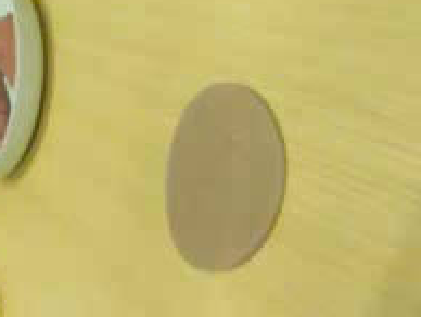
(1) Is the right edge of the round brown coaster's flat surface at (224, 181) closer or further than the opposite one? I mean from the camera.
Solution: closer
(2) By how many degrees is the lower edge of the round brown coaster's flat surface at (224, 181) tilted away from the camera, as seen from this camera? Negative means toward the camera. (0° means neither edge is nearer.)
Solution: -6
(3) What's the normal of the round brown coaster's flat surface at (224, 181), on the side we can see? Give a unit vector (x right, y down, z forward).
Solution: [-0.84, -0.07, -0.54]
